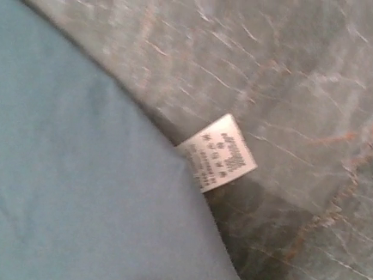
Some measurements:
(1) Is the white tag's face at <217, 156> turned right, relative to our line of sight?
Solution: No
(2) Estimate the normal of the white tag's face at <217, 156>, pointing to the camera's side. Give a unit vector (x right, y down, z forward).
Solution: x=-0.53, y=-0.06, z=-0.85
